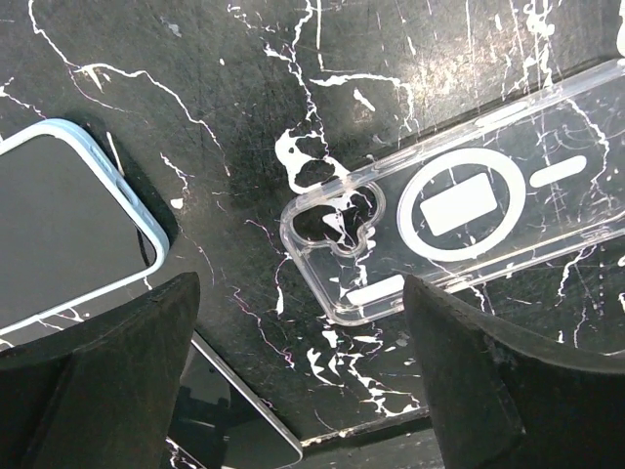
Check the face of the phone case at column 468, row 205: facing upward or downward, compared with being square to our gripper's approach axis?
up

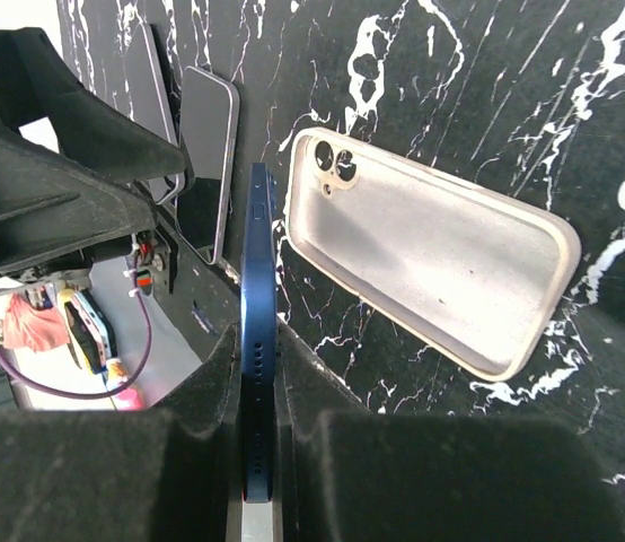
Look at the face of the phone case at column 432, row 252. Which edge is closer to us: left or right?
right

